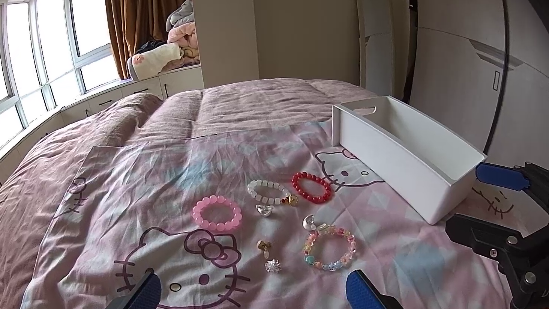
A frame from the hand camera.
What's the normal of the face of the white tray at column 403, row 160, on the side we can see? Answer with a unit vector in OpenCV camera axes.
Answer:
x=-0.89, y=0.39, z=-0.22
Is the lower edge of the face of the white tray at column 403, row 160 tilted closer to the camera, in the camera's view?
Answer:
No
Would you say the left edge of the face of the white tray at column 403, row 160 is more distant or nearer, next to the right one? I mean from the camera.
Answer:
More distant
